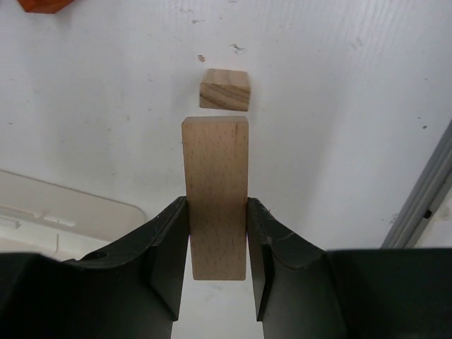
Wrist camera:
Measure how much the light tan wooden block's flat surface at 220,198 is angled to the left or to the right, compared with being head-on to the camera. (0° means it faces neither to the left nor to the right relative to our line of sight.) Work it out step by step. Normal (right, down, forward): (-0.02, 0.35, -0.94)
Result: To the left by 3°
